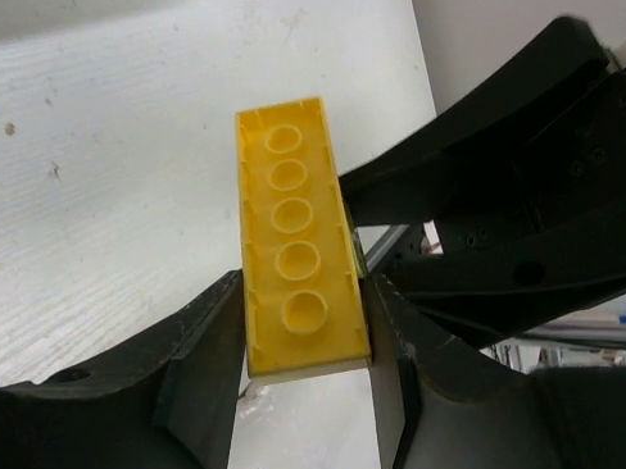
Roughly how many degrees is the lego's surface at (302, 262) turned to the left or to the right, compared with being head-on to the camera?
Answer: Left by 11°.
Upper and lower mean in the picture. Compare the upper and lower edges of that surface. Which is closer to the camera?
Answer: Lower.
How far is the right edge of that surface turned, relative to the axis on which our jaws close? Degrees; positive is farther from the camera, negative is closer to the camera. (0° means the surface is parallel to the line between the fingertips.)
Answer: -6
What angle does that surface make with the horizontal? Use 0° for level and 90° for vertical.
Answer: 68°.
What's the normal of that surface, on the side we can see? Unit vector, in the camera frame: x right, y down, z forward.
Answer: [-0.15, -0.54, -0.83]
